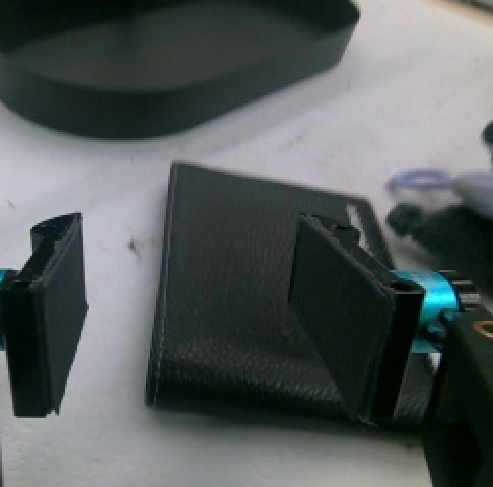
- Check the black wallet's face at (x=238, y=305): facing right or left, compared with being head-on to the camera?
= right
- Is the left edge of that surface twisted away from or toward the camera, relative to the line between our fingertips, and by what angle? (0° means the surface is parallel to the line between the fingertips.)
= 7° toward the camera
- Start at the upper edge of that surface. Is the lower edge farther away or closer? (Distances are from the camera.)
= closer
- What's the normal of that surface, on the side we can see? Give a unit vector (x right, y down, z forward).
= x=0.28, y=-0.68, z=-0.68
